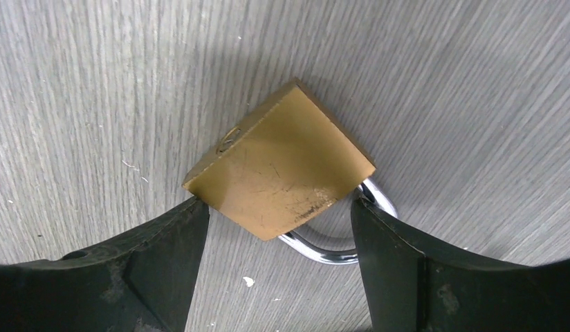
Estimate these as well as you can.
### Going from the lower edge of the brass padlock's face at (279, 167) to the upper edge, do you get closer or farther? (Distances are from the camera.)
closer

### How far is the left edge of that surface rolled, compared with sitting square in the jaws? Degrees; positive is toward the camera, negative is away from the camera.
-2

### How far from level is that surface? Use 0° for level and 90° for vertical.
3°

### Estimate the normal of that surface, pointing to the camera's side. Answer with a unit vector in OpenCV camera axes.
[-0.03, 0.54, -0.84]

